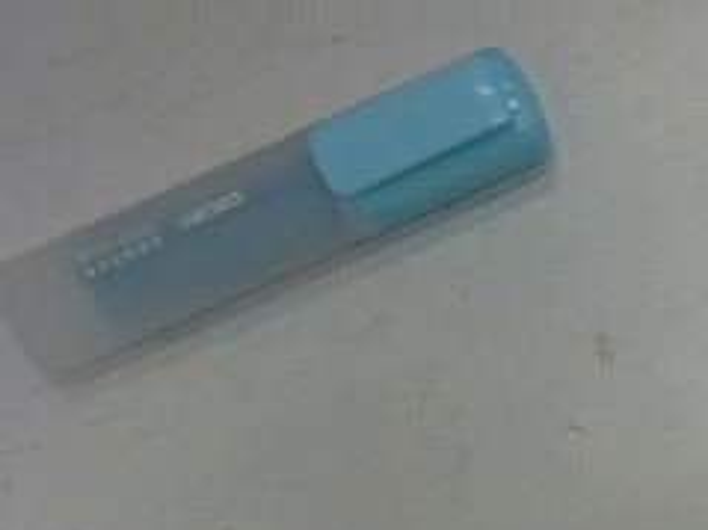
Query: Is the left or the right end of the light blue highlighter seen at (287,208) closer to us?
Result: right
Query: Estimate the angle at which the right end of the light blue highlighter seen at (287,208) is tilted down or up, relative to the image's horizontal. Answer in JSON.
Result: {"direction": "up", "degrees": 24}
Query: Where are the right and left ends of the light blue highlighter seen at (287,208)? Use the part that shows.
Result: (535,97) and (10,331)
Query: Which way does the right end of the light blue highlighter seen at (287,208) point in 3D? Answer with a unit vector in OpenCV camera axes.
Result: [0.85, -0.44, -0.29]
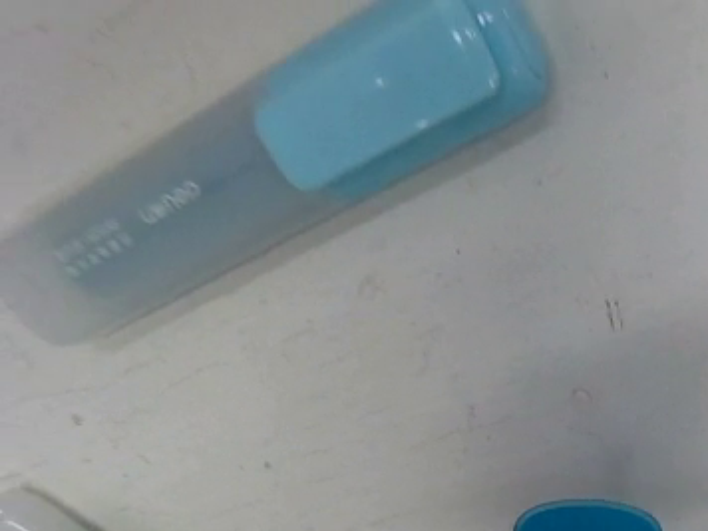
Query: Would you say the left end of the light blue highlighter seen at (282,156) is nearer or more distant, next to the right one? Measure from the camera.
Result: more distant
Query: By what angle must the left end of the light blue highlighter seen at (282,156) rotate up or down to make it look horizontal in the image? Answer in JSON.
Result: {"turn": "up", "degrees": 28}
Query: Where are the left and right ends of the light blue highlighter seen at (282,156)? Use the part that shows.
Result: (8,305) and (531,22)
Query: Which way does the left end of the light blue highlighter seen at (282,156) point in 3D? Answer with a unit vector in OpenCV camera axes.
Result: [-0.74, 0.36, 0.57]
